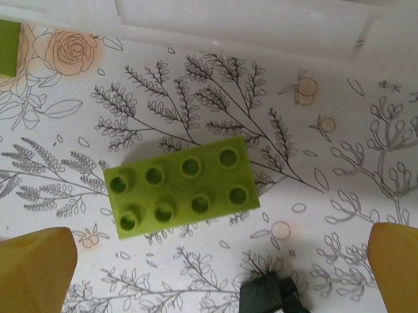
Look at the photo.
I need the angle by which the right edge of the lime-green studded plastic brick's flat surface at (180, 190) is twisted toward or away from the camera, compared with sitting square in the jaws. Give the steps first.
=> Normal (right, down, forward): (-0.12, 0.10, -0.99)
Line between the fingertips: (1.00, -0.02, -0.03)
Result: 5° toward
